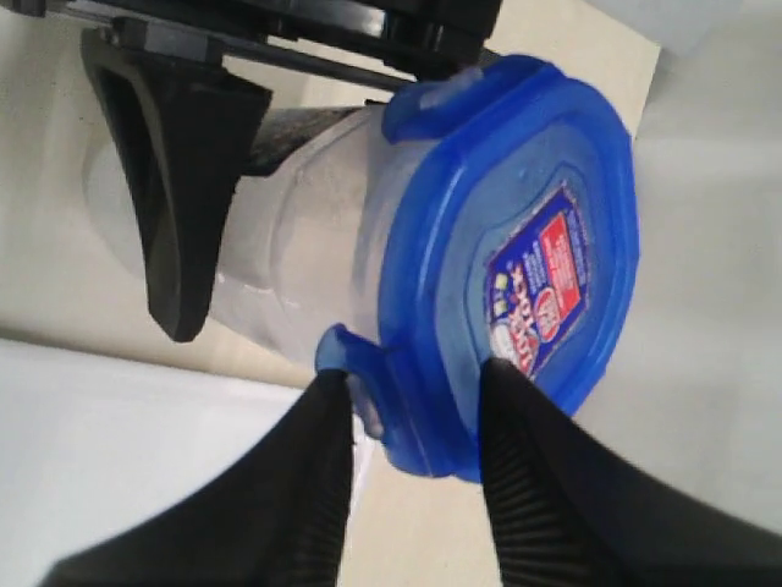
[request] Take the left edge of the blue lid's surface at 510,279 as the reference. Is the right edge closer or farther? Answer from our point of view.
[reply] farther
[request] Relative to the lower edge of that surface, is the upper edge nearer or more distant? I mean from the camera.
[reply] nearer
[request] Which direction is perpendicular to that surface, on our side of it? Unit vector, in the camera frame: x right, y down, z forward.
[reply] x=0.69, y=0.22, z=-0.69
